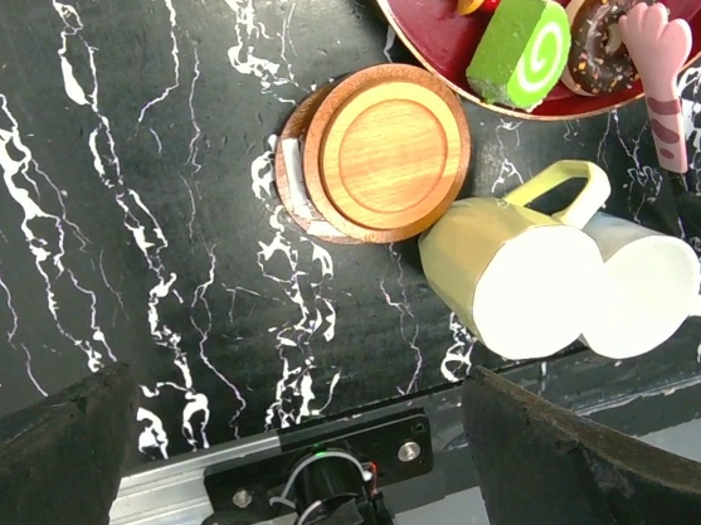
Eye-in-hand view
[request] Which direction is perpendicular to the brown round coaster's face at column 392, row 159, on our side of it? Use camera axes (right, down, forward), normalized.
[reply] x=0.27, y=0.34, z=-0.90
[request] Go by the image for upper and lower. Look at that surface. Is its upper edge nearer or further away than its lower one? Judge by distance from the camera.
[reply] nearer
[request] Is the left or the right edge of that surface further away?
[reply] the right edge
